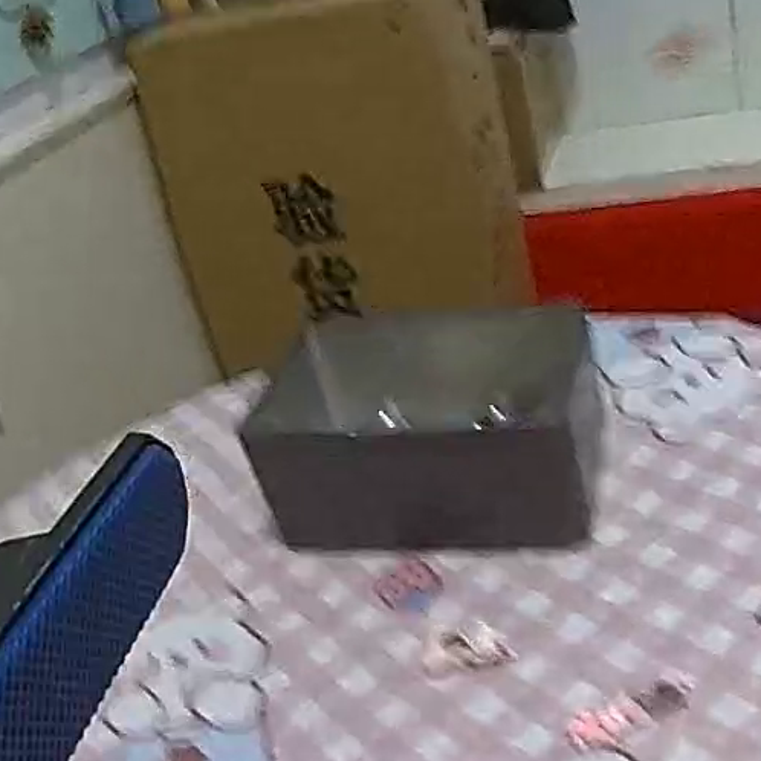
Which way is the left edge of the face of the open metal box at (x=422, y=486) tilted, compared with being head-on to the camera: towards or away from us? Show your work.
Normal (right, down, forward): x=-0.27, y=0.54, z=-0.80
Result: away
